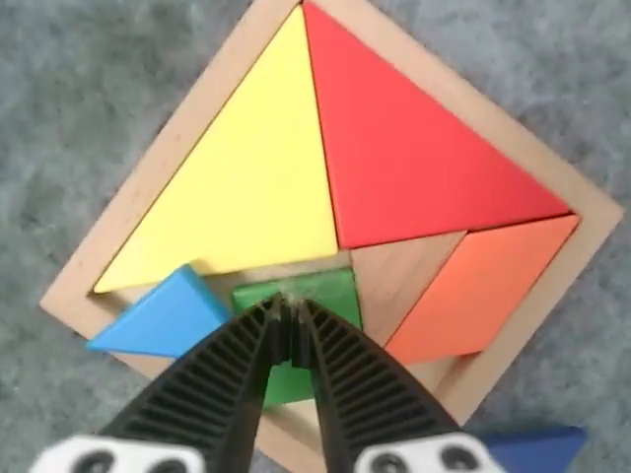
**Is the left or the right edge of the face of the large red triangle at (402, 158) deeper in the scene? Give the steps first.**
Normal (right, down, forward): [0.08, 0.07, -0.99]
Result: The right edge.

